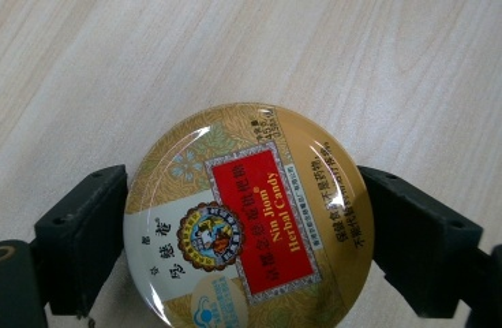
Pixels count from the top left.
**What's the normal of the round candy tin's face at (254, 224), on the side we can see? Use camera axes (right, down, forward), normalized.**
[0.16, -0.15, -0.98]

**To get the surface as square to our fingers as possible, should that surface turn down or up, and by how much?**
turn it 26 degrees down

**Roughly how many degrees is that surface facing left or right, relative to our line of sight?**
10 degrees right

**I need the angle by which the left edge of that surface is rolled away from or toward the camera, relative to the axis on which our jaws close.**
2 degrees toward the camera

